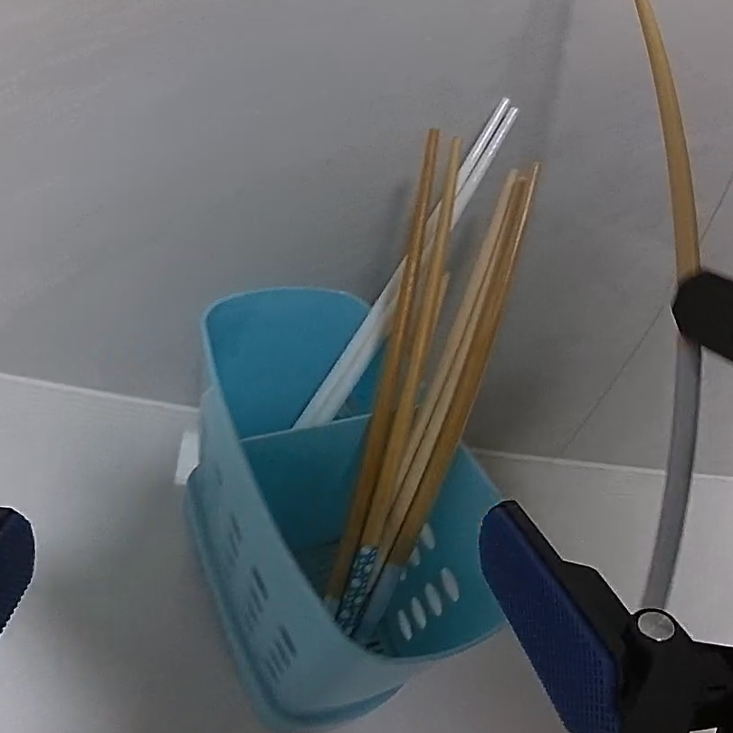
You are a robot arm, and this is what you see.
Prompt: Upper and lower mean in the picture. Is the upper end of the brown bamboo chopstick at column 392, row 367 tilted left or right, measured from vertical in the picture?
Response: right

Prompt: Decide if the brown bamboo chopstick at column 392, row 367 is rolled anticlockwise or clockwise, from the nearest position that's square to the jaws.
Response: clockwise

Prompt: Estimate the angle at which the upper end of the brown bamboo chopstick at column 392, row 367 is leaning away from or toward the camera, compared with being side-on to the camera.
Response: 0 degrees

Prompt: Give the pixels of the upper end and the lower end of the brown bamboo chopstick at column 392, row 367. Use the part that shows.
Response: column 432, row 128 and column 334, row 603

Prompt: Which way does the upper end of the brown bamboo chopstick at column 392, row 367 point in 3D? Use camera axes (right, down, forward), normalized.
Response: x=0.20, y=-0.98, z=0.00

